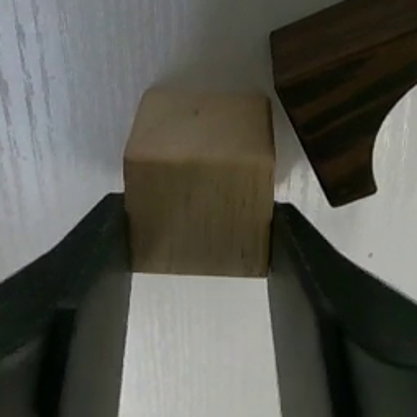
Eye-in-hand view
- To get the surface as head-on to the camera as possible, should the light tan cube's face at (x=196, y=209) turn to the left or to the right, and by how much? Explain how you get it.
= Normal (right, down, forward): [-0.04, 0.53, -0.85]
Result: Turn it to the right by 4 degrees.
